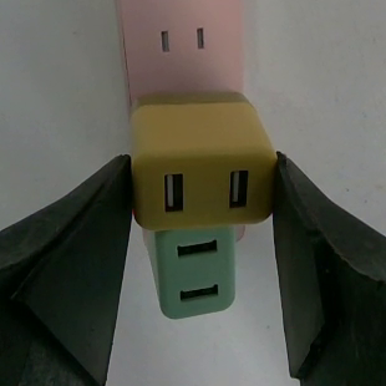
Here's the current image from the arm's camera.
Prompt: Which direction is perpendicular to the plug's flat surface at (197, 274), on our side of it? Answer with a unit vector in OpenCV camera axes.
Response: (0.16, 0.53, -0.83)

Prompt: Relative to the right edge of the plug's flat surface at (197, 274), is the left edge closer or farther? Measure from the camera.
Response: Closer

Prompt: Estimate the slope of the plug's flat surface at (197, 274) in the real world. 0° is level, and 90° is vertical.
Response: 1 degree

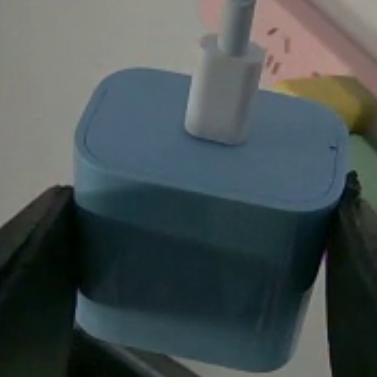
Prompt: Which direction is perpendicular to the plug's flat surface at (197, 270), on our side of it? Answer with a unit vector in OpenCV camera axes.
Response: (-0.21, 0.64, -0.74)

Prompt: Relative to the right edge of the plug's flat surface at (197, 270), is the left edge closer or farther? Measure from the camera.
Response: Farther

